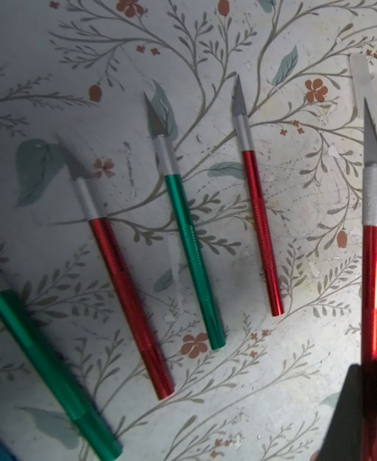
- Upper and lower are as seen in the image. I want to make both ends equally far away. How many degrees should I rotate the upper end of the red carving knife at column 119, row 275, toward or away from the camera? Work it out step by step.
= Ends: upper column 64, row 138; lower column 168, row 396
Axis, lower to upper (right, down, forward): [-0.31, -0.94, 0.12]
Result: Turn it toward the camera by 4 deg.
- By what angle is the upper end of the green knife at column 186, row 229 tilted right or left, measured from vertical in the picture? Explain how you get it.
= Ends: upper column 149, row 94; lower column 220, row 347
Result: Left by 16 deg.
